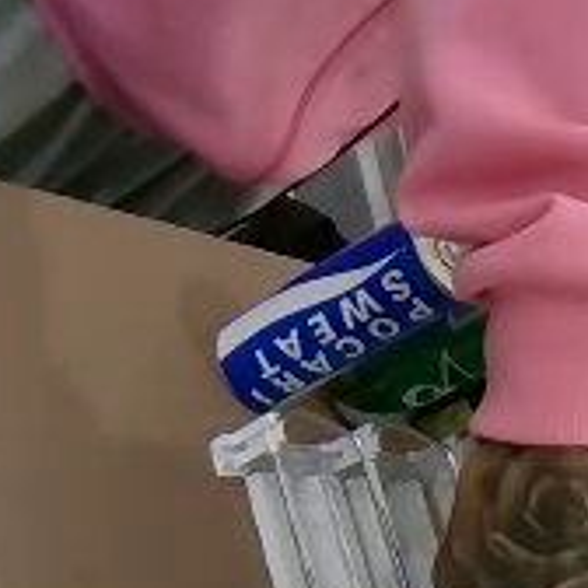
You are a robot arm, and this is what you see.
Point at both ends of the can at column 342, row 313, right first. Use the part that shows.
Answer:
column 460, row 250 and column 225, row 380
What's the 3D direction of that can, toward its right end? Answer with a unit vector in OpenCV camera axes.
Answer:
[0.74, -0.41, -0.54]
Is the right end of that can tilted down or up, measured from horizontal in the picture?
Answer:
Up
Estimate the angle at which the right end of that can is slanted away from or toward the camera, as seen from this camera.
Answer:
Toward the camera by 31 deg
